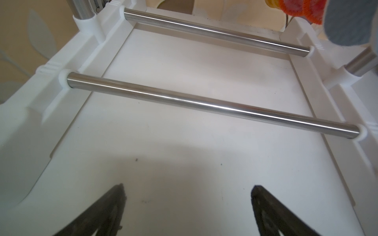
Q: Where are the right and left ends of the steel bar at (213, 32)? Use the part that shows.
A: (308, 53) and (124, 13)
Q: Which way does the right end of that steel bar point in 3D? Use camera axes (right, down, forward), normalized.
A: [0.98, 0.18, 0.04]
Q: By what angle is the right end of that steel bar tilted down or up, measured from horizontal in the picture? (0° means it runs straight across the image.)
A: Down by 12°.
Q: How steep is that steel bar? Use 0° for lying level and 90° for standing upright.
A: 1°.
